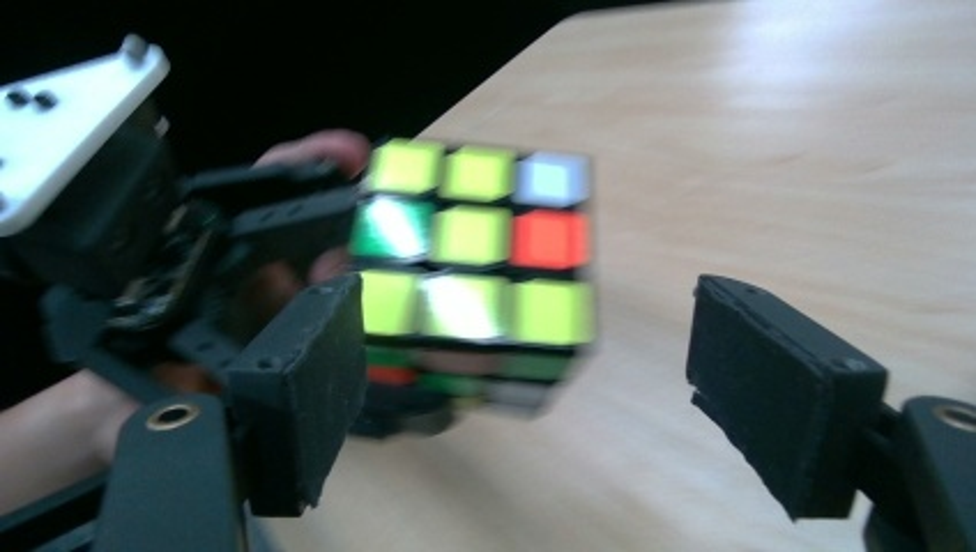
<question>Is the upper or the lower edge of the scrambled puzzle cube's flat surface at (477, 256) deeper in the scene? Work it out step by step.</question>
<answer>Normal (right, down, forward): x=0.01, y=-0.50, z=-0.86
Result: Upper</answer>
